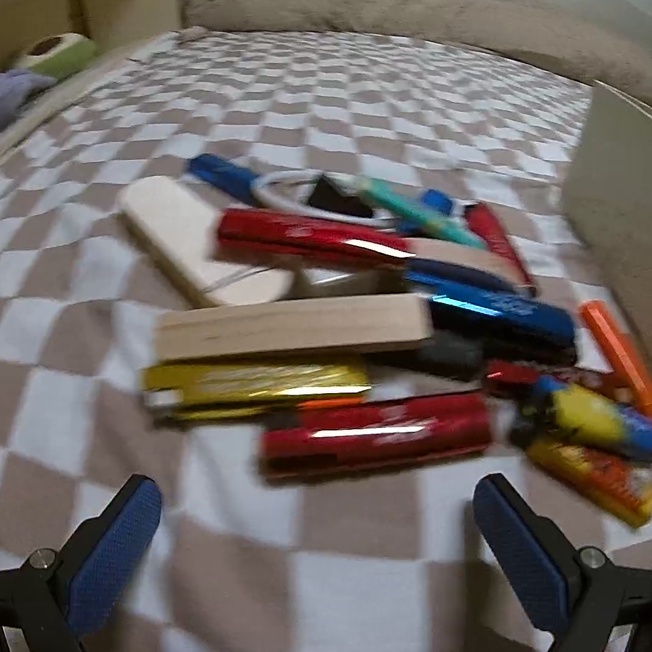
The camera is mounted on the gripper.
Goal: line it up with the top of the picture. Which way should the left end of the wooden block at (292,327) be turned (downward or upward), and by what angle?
turn it up by 4 degrees
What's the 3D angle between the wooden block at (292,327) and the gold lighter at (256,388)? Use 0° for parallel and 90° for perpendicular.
3 degrees
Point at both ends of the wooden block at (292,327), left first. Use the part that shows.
(154,340) and (431,319)
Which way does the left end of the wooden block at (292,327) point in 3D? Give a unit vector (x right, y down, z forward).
[-1.00, 0.07, -0.05]
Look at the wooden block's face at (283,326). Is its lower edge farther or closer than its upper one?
closer
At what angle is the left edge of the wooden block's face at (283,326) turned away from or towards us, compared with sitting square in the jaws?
away by 2 degrees
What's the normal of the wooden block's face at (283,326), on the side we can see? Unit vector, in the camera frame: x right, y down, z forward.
[0.02, -0.41, -0.91]
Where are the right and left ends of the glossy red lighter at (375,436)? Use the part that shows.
(488,414) and (261,453)
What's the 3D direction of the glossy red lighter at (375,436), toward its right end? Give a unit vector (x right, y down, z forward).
[0.98, -0.11, 0.16]
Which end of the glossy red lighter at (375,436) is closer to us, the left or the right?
left
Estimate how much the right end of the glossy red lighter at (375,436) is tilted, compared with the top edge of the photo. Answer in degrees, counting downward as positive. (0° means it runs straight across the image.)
-10
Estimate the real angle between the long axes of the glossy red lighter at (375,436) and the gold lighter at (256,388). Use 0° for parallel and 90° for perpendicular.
4 degrees
